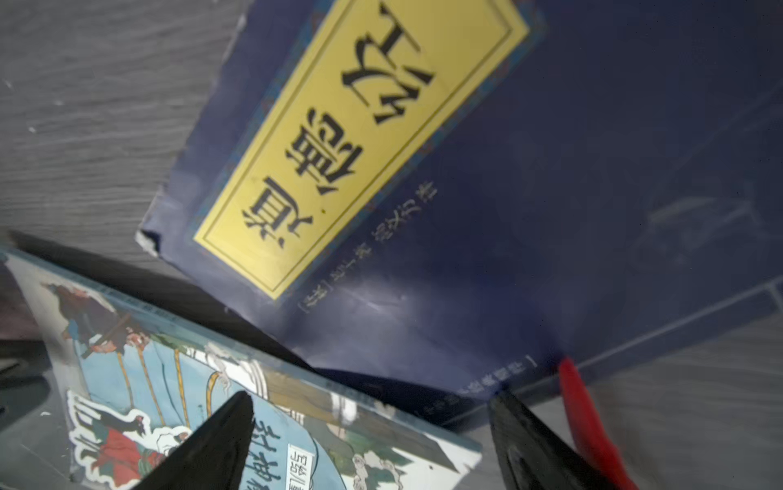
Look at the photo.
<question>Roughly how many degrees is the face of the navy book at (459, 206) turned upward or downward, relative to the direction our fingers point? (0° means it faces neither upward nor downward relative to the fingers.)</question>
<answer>4 degrees down</answer>
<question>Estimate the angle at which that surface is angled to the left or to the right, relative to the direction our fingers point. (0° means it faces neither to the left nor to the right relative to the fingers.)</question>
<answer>9 degrees left</answer>
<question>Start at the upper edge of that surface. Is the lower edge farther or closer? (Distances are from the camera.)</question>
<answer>farther</answer>
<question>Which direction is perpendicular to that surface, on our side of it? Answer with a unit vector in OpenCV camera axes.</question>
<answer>[-0.13, 0.49, -0.86]</answer>
